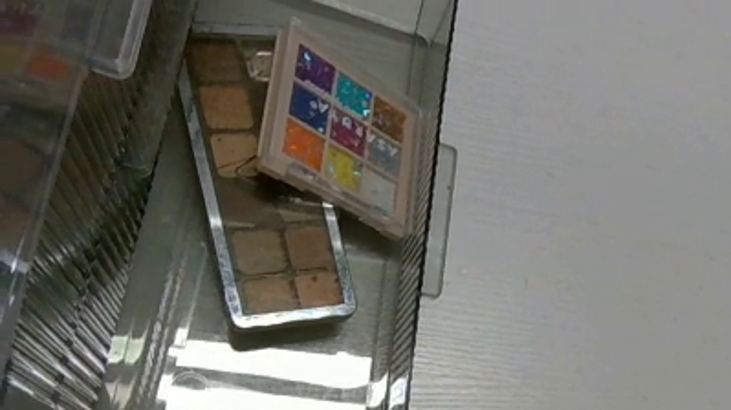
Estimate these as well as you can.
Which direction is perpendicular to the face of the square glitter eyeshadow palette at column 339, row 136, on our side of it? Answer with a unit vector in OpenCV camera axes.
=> x=0.58, y=-0.37, z=-0.72
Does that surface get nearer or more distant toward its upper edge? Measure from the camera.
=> More distant.
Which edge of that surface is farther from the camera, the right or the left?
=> The right edge.
